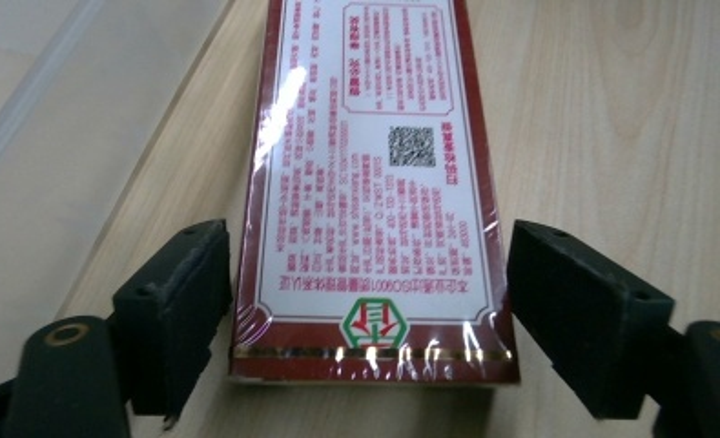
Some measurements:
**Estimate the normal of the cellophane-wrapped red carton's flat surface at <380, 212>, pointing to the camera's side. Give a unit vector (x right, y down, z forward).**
(0.09, -0.36, -0.93)

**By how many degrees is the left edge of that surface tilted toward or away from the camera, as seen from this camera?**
8 degrees toward the camera.

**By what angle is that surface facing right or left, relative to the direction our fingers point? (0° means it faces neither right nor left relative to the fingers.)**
2 degrees right.

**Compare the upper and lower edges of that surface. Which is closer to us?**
The lower edge.

